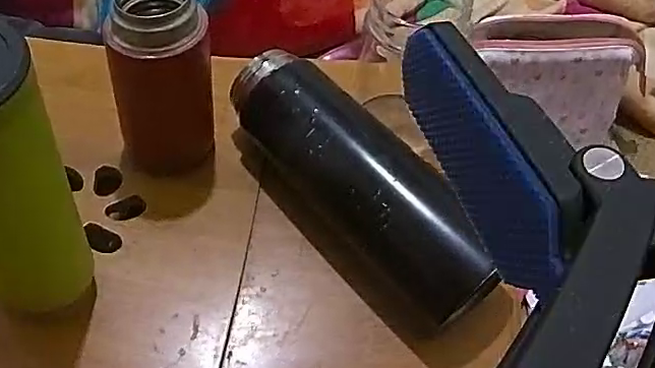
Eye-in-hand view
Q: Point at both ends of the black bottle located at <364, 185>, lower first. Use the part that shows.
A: <476, 303> and <251, 62>
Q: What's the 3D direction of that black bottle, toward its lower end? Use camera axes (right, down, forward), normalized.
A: x=0.59, y=0.69, z=-0.41
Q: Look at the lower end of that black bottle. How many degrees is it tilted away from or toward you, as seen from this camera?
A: 24° toward
